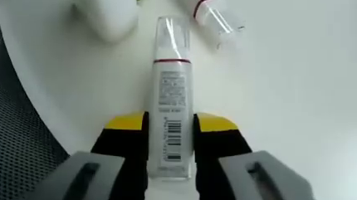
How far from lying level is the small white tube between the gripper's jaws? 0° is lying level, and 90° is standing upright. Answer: 3°.
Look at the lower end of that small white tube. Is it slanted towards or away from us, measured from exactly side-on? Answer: Towards us.
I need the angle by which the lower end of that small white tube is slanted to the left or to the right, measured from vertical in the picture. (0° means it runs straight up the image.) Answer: 0°.
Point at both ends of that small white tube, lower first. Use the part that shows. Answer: 171,180 and 172,16
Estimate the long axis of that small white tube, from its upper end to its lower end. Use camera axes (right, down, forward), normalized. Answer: [0.01, 0.99, -0.16]
